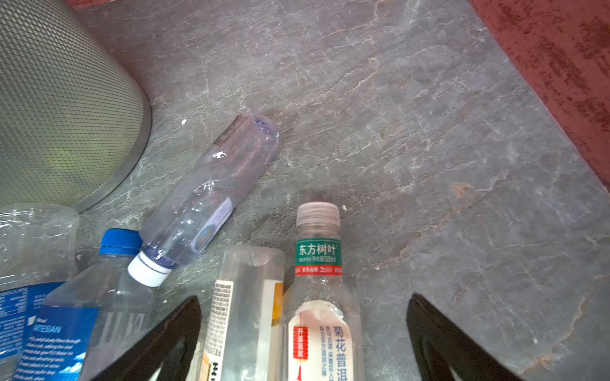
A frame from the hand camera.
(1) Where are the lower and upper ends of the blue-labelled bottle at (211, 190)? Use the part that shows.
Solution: (142, 283) and (267, 116)
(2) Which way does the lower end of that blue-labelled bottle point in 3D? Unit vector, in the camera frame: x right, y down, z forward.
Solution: x=-0.54, y=0.81, z=-0.23
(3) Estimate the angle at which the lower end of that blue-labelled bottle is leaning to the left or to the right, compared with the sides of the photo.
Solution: to the left by 37°
